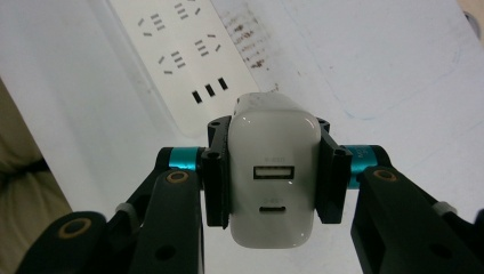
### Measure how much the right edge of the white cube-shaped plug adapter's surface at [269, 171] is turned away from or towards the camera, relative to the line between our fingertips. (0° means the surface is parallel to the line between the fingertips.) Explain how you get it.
Normal (right, down, forward): x=0.03, y=0.24, z=-0.97
Line between the fingertips: x=1.00, y=0.01, z=0.01
Result: 1° away

